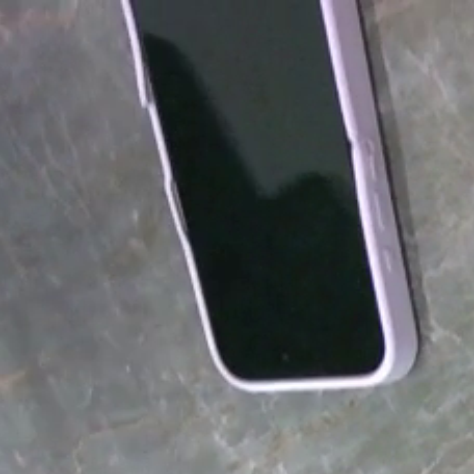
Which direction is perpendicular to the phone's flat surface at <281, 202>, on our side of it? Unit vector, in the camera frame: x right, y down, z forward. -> (-0.76, 0.05, -0.64)
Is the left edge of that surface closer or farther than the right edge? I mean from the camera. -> farther
